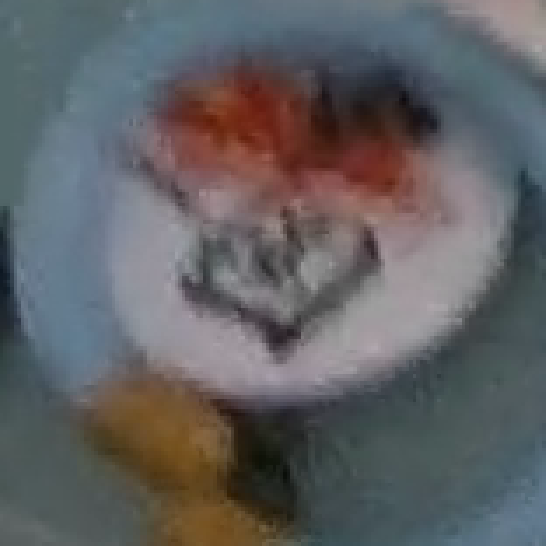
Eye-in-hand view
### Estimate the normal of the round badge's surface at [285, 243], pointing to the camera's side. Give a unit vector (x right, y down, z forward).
[-0.24, -0.35, -0.91]

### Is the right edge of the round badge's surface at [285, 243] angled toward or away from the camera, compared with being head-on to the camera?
toward the camera

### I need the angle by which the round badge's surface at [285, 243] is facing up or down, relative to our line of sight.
22° up

